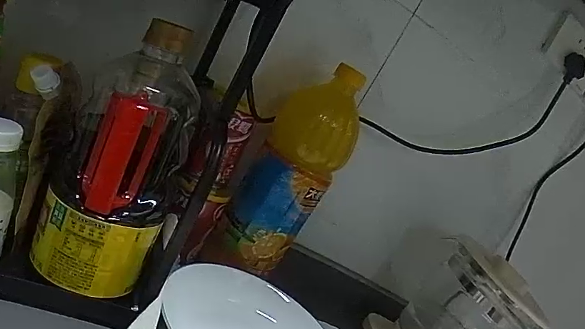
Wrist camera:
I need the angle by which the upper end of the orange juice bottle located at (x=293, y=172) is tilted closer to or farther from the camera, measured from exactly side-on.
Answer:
9° closer.
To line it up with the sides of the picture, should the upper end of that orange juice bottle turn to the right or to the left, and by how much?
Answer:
Turn it 30° left.
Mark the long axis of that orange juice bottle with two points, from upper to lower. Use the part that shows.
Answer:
(x=353, y=68) and (x=231, y=278)
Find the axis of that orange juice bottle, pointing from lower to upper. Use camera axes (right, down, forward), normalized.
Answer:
[0.50, -0.86, -0.14]
